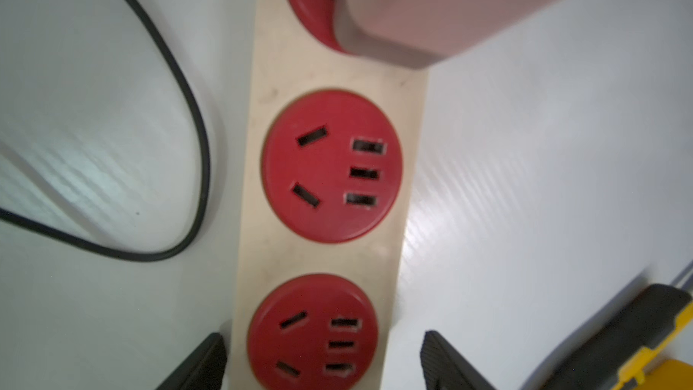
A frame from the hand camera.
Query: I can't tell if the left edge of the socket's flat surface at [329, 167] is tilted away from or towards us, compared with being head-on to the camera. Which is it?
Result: towards us
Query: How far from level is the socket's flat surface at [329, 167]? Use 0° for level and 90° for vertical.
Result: 2 degrees
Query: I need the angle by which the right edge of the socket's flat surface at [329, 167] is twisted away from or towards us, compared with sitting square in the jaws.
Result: away from us by 8 degrees
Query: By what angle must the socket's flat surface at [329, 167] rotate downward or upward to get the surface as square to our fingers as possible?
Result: turn it downward by 19 degrees
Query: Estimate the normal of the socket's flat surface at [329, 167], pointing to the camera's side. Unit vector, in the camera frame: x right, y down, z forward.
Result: (0.22, 0.12, -0.97)
